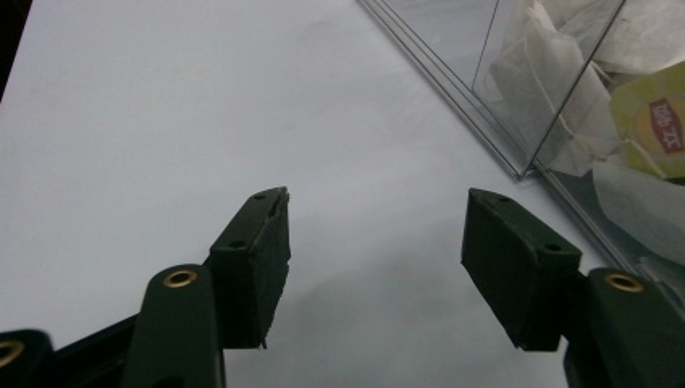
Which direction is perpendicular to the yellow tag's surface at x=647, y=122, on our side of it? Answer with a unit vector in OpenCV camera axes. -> (-0.93, 0.26, -0.26)
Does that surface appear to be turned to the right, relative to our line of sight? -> no
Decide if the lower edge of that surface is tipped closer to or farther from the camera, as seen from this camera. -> farther
